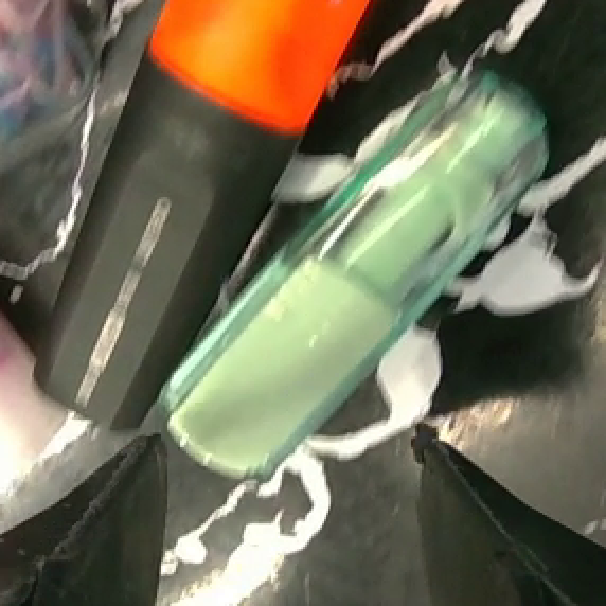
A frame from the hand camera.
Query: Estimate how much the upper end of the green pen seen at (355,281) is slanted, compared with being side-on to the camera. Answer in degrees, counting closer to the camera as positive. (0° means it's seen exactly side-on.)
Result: 20
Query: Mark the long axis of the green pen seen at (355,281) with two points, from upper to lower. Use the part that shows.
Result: (520,89) and (198,462)
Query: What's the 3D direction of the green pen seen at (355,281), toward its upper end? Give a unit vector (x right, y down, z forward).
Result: x=0.60, y=-0.71, z=-0.37
